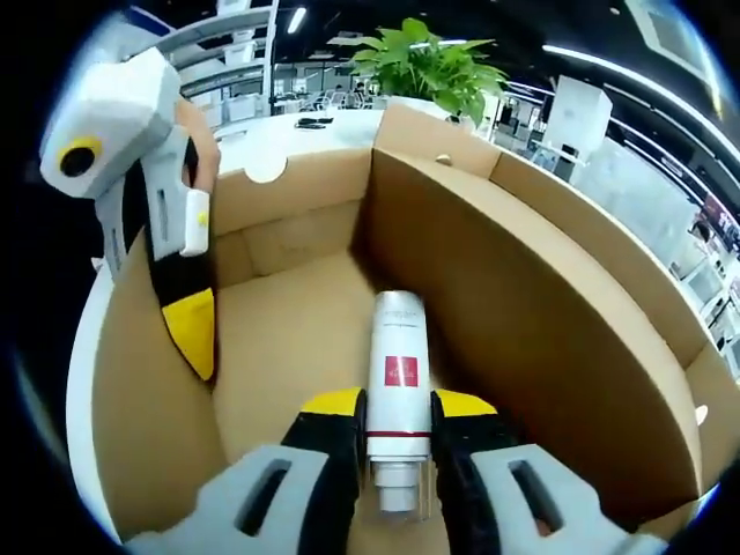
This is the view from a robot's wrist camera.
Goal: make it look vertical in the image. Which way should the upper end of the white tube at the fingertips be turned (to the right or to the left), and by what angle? Turn it 1 degree to the left
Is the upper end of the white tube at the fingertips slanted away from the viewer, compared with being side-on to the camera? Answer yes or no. Yes
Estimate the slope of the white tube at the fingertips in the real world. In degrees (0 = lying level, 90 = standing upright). 1 degree
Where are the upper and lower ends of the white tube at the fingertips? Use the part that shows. (398, 291) and (396, 512)
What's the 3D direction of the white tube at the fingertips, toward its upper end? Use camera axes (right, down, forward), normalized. [0.07, -0.71, 0.70]
